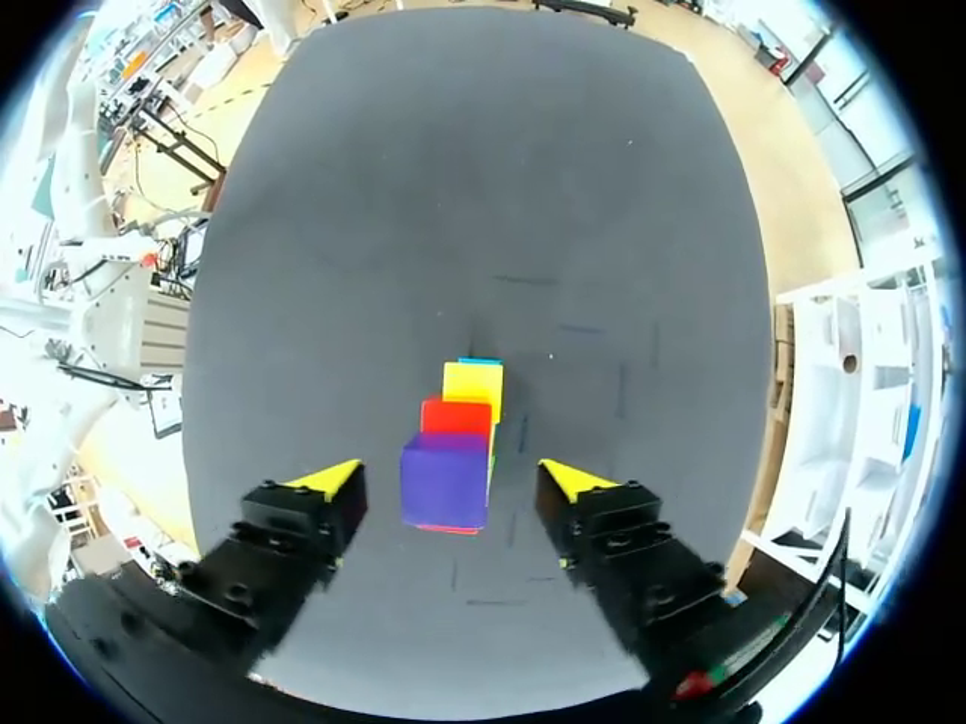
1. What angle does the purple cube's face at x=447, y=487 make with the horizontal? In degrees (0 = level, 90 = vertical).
4°
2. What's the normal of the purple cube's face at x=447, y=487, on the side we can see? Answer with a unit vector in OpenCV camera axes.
x=0.04, y=0.04, z=-1.00
